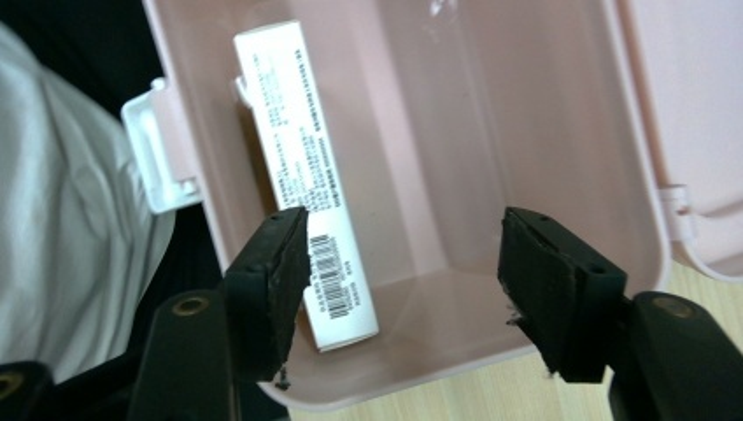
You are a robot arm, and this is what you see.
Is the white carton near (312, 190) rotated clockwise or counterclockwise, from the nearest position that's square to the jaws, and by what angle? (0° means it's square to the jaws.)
CCW by 17 deg.
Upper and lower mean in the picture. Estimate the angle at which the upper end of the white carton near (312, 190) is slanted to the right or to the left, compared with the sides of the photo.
Left by 17 deg.
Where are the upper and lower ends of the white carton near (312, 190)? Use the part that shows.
(263, 26) and (358, 341)
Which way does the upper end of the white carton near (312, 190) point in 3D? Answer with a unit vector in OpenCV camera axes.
(-0.28, -0.96, -0.05)
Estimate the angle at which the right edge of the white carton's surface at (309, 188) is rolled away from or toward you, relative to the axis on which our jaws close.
Away by 3 deg.
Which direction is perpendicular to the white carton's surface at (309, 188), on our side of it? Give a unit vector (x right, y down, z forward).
(0.05, 0.04, -1.00)
